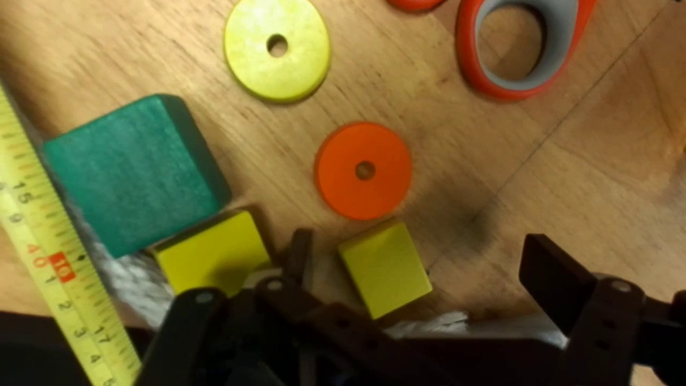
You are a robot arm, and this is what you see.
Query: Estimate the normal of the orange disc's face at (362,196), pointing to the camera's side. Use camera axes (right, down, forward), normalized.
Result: (0.14, 0.19, -0.97)
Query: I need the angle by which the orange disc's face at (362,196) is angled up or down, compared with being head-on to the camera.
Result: down by 11°
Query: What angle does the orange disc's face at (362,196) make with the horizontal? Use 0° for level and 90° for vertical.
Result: 1°
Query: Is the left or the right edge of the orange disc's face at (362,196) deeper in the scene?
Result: right
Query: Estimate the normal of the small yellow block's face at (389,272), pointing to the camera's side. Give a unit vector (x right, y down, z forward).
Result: (0.01, 0.06, -1.00)
